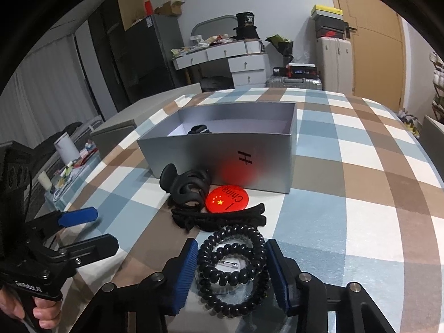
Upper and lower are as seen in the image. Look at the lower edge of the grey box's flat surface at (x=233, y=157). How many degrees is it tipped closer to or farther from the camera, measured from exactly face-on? Farther by 36°.
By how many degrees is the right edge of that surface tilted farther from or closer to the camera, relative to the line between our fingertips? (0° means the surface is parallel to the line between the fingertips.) Closer by 20°.
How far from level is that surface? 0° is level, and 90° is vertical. 89°.
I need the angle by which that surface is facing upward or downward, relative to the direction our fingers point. Down by 34°.
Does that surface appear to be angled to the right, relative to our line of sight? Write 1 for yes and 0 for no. 0
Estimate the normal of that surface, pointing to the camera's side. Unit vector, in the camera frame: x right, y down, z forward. [-0.39, 0.59, -0.71]
